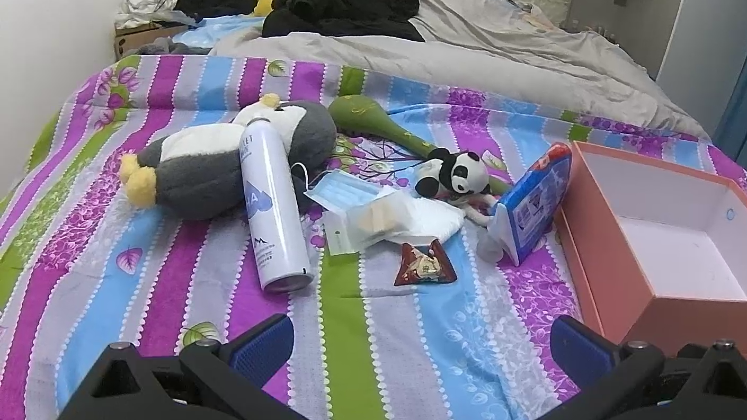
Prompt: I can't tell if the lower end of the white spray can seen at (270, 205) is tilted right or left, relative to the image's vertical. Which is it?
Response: Right.

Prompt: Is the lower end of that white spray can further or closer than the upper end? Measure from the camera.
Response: Closer.

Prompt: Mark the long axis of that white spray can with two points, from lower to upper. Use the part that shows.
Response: (286, 292) and (258, 119)

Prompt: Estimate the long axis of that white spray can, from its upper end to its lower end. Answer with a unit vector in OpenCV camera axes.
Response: [0.26, 0.87, -0.42]

